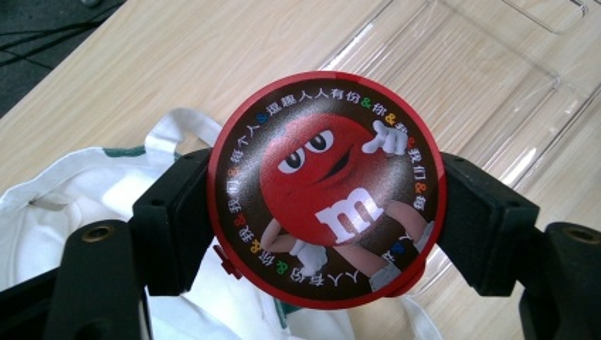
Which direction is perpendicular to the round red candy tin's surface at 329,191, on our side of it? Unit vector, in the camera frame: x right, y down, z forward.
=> x=-0.02, y=-0.06, z=-1.00
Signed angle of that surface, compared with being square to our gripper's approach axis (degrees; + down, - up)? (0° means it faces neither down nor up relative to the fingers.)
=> -21
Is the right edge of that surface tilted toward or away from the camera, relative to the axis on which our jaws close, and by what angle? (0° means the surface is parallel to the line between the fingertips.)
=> 1° toward the camera.
